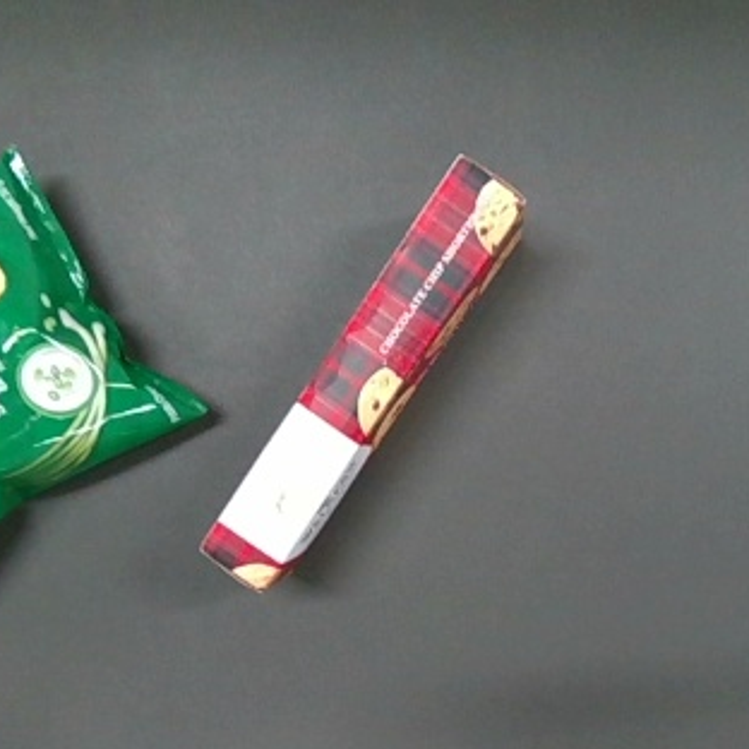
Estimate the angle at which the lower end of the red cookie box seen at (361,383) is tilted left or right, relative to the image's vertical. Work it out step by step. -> Ends: lower (232,576); upper (499,178)
Result: 34 degrees left.
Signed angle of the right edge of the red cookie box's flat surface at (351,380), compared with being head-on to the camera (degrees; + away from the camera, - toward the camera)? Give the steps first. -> Normal (right, down, forward): [-0.04, -0.08, -1.00]
Result: -4
